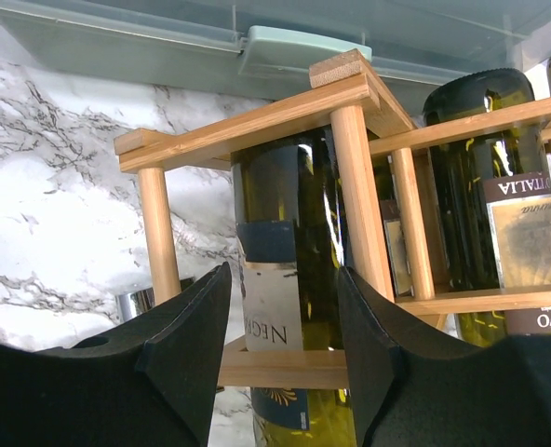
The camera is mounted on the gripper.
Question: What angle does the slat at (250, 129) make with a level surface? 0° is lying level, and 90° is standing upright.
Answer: 46 deg

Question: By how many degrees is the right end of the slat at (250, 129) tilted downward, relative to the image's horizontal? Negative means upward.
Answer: -19

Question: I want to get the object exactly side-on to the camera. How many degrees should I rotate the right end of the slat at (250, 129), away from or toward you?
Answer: Turn it away from me by 34 deg

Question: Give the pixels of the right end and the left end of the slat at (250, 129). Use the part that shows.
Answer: (375, 87) and (122, 172)

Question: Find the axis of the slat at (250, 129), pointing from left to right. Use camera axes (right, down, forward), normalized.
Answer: [0.85, -0.16, -0.50]

